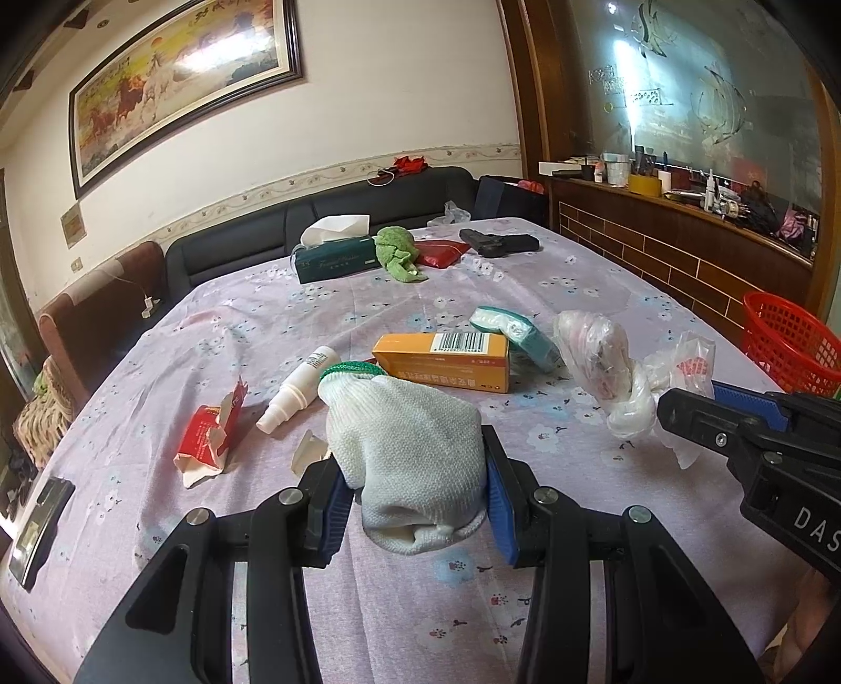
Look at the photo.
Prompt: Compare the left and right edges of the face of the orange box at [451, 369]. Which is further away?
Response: Left.

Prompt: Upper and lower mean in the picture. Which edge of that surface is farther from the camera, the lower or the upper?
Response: Lower.

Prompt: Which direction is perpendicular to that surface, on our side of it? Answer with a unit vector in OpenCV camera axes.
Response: (-0.23, 0.73, -0.64)

